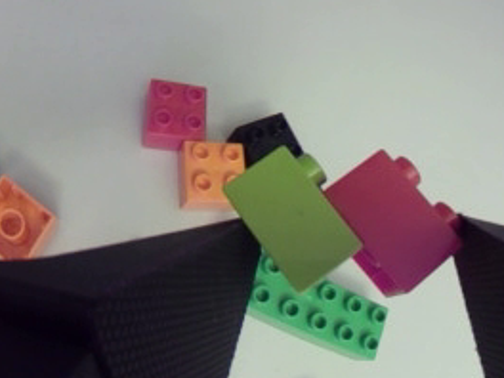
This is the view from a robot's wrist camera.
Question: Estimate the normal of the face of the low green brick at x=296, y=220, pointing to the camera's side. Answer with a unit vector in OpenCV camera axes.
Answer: [-0.18, -0.14, -0.97]

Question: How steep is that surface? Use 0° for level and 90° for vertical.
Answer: 32 degrees

